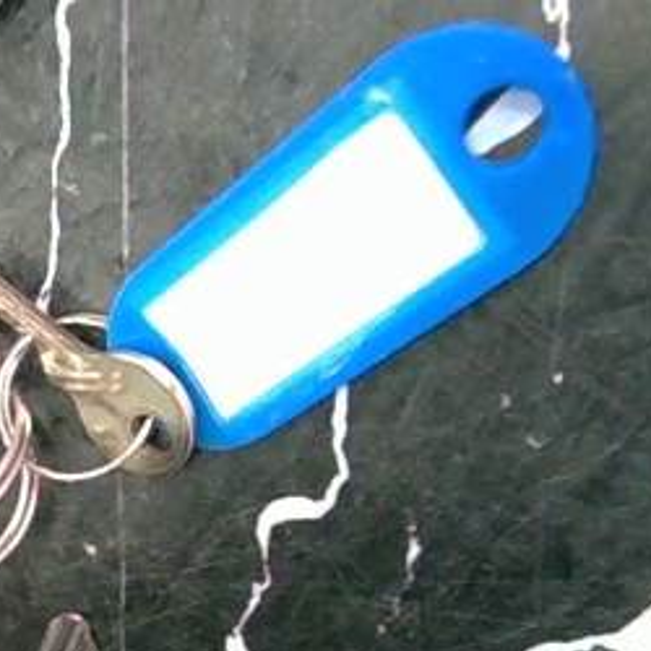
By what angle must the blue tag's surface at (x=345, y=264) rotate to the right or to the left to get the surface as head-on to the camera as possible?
Turn it 13° to the right
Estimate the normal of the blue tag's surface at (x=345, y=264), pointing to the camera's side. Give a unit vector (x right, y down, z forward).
[-0.24, 0.20, -0.95]
